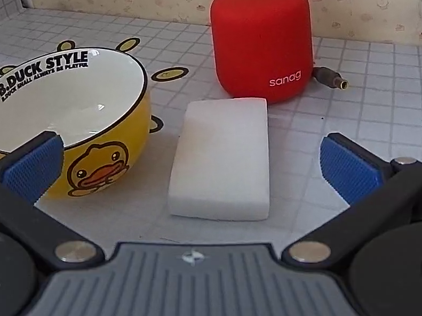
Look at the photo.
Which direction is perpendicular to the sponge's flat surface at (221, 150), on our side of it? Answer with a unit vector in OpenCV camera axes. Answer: [-0.08, -0.71, -0.70]
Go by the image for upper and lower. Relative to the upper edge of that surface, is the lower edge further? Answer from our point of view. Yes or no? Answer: No.
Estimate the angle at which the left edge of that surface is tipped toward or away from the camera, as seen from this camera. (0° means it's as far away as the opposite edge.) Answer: Away by 5°.
